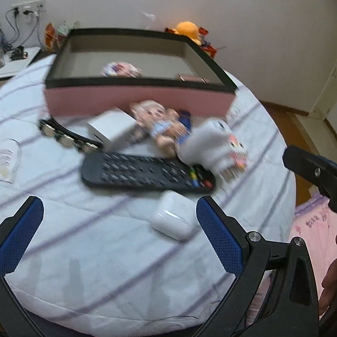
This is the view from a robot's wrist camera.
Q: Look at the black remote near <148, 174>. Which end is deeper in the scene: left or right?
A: The right end
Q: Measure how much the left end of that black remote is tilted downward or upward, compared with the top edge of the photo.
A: 6° upward
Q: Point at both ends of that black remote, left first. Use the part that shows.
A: <81, 166> and <215, 180>
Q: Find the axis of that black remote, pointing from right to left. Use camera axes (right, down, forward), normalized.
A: (-0.95, -0.11, -0.30)
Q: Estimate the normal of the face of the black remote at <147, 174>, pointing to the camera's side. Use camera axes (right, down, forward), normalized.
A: (0.30, -0.55, -0.77)
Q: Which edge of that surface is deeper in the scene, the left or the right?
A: The right edge
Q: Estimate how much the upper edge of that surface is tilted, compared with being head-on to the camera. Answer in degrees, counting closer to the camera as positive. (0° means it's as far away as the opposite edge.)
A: -33
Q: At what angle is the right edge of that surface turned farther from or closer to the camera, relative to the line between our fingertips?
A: 5° farther from the camera
